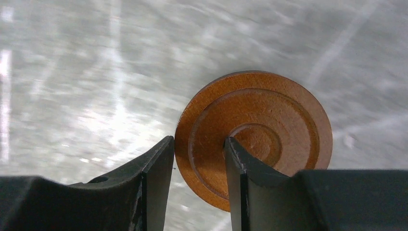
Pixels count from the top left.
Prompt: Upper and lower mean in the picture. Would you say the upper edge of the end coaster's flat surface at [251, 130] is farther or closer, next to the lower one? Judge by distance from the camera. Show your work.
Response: Normal (right, down, forward): [-0.07, 0.28, -0.96]
Result: Closer

